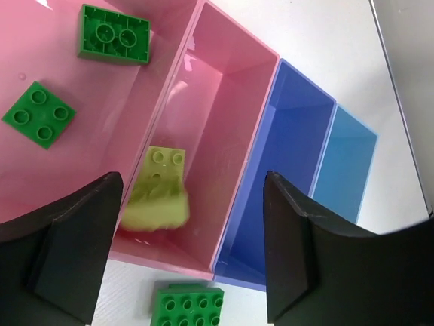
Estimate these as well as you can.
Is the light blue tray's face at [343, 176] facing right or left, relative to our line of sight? left
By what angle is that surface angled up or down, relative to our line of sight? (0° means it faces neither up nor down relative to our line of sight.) up by 21 deg
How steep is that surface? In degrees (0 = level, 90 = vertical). 88 deg
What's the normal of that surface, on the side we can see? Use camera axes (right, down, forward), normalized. (-0.73, -0.35, -0.58)
